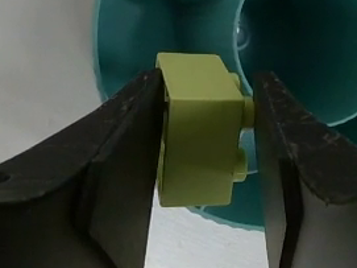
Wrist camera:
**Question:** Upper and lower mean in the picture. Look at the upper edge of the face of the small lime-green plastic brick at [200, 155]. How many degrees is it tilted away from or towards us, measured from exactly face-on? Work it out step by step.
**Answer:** Normal (right, down, forward): [0.12, 0.48, -0.87]
Result: towards by 32 degrees

